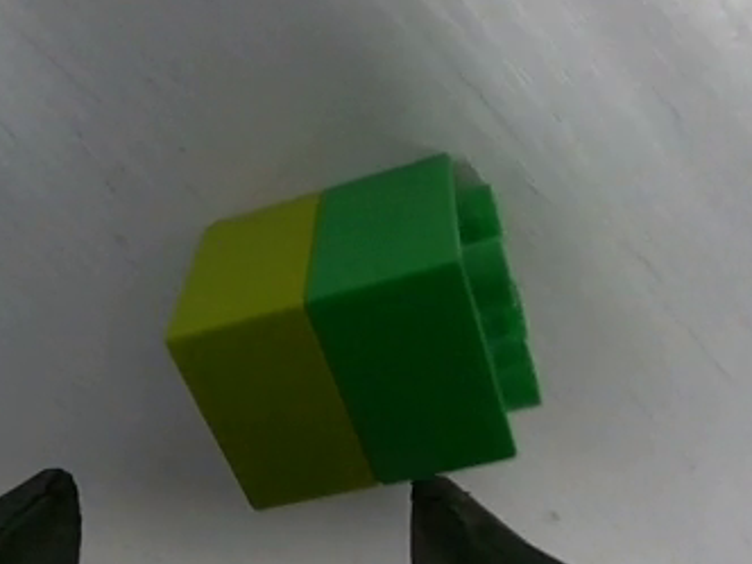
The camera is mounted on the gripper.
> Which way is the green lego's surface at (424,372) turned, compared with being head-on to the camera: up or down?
Down.
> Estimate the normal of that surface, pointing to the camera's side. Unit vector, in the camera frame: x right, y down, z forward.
x=-0.02, y=0.49, z=-0.87
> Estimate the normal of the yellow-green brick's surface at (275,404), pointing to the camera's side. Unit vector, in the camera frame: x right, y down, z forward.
x=-0.06, y=0.51, z=-0.86
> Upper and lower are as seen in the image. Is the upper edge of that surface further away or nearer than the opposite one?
Nearer.
